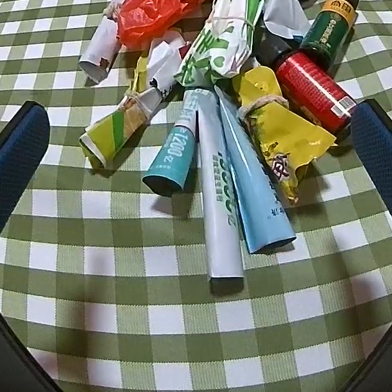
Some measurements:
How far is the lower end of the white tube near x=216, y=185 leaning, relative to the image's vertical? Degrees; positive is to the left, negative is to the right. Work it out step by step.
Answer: Ends: lower x=226, y=280; upper x=206, y=88
Result: -6
